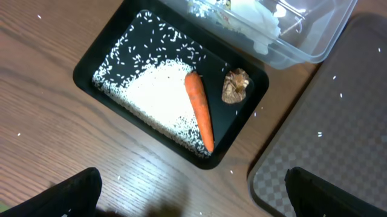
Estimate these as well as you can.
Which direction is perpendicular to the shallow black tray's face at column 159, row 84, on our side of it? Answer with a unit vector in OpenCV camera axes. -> x=0.02, y=-0.07, z=-1.00
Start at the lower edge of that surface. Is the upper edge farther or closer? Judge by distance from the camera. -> Farther.
